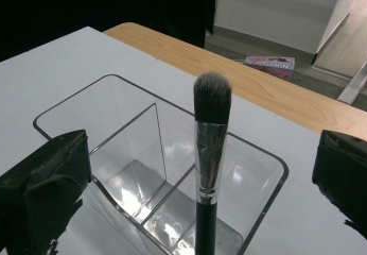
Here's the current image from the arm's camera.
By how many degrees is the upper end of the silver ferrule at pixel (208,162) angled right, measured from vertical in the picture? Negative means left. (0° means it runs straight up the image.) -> 3
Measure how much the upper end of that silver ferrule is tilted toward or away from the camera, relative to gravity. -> Away by 34 deg.
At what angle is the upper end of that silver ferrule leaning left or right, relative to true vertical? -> Left by 3 deg.
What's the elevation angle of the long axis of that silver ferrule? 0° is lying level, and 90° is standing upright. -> 56 deg.
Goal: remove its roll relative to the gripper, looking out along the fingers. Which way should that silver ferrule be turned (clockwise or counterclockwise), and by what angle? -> Turn it counterclockwise by 1 deg.
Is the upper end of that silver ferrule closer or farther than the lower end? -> Closer.
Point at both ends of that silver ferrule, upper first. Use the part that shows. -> (211,122) and (206,204)
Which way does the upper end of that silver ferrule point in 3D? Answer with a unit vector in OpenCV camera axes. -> x=0.03, y=-0.97, z=-0.22
